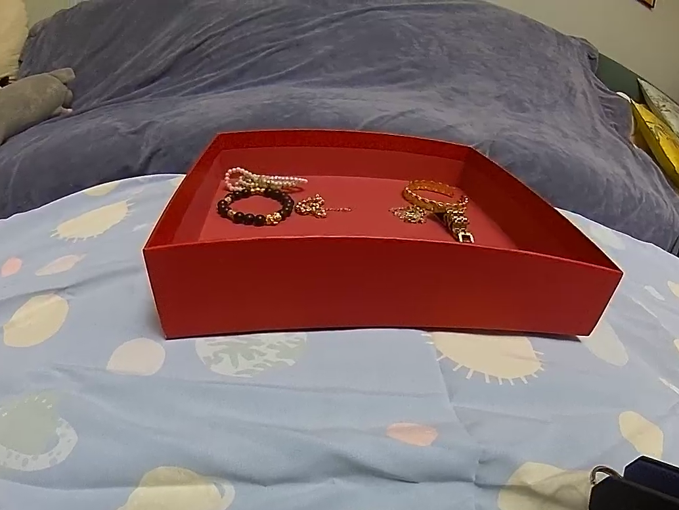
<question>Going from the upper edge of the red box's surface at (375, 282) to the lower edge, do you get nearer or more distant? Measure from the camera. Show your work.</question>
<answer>Normal (right, down, forward): [0.12, 0.49, -0.86]
Result: more distant</answer>
